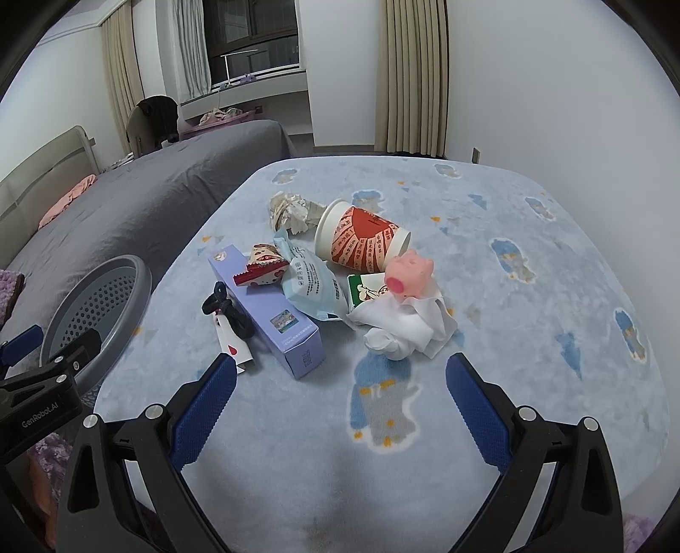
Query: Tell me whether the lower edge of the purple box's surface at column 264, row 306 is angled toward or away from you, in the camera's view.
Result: Toward.
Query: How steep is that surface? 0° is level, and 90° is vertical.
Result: 1 degree.
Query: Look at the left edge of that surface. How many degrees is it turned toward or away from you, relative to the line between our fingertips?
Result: Away by 4 degrees.
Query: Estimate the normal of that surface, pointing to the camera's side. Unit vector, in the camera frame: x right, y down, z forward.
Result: x=-0.06, y=-0.72, z=-0.69
